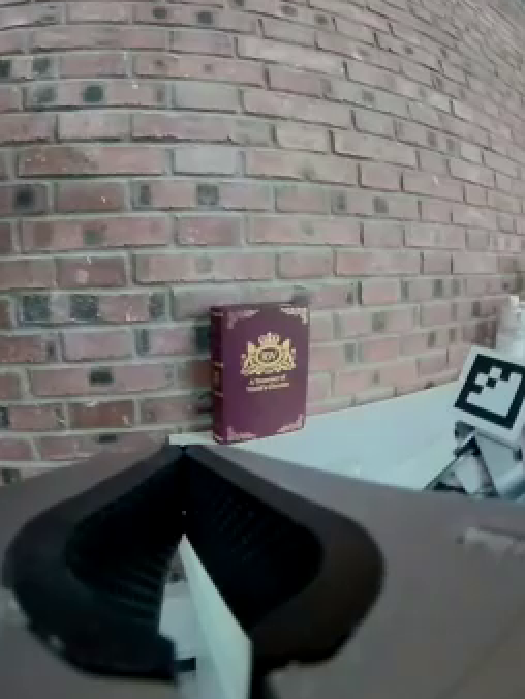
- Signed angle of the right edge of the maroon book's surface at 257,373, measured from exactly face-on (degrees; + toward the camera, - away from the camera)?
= -27
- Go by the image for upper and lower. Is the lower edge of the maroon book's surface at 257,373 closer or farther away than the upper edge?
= Farther away.
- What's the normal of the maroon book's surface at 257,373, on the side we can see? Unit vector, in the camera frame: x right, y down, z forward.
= [0.45, 0.21, -0.87]
